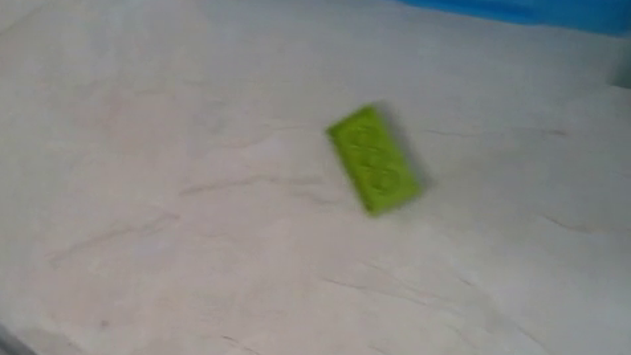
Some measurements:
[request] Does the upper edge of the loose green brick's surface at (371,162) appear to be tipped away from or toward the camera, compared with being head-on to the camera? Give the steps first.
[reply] Normal (right, down, forward): [-0.27, -0.29, -0.92]
Result: away
